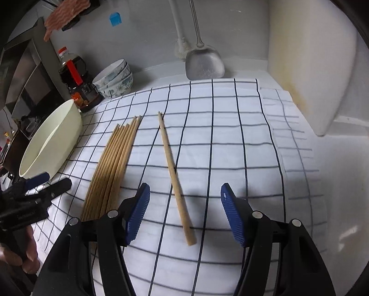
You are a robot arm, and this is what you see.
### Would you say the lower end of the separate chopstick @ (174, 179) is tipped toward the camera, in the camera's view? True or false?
true

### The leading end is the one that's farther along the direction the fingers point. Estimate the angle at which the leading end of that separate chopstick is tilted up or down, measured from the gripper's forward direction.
up by 38 degrees

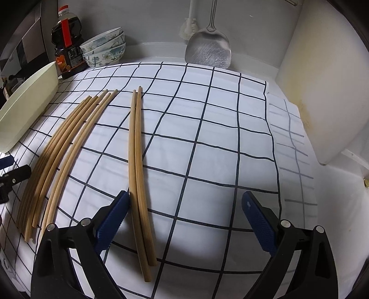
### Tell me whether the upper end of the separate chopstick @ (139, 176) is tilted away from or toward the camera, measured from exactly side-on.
away

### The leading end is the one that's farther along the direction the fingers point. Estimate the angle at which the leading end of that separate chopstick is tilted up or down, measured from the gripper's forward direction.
up by 45 degrees

